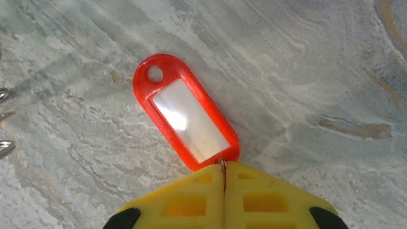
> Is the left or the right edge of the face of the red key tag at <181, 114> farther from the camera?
left
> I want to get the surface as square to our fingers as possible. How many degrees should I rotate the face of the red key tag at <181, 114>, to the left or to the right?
turn it right by 6 degrees
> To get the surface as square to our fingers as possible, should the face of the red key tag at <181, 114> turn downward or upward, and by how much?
turn it down by 14 degrees
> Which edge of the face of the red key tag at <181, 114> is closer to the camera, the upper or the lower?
upper
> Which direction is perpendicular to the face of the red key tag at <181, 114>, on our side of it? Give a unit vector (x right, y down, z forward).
(-0.17, 0.34, -0.93)
